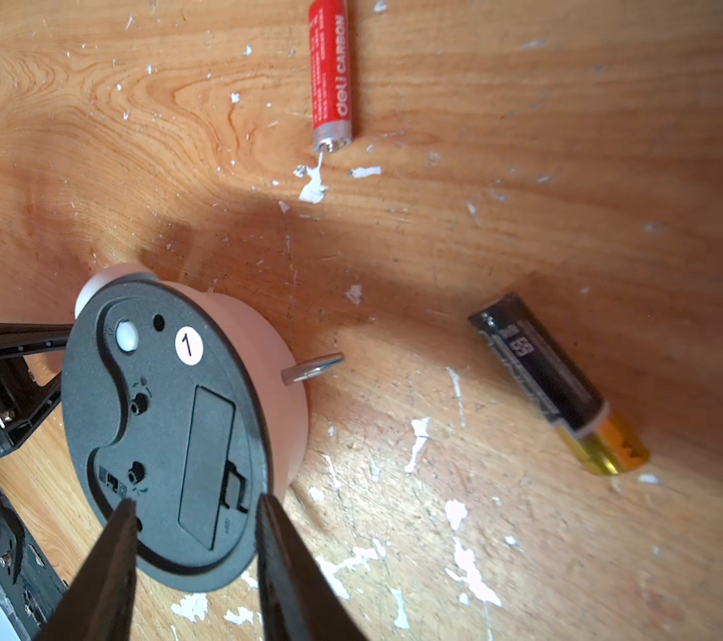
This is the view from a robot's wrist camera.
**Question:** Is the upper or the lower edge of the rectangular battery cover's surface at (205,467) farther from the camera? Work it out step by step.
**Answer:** Normal (right, down, forward): [-0.23, 0.09, -0.97]
Result: The lower edge

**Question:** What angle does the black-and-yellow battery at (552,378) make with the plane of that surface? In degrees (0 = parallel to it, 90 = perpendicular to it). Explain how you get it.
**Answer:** Ends: lower (623,473); upper (495,301)
Axis, upper to lower (right, down, forward): [0.52, 0.85, -0.04]
Other normal: [-0.23, 0.09, -0.97]
Result: 0 deg

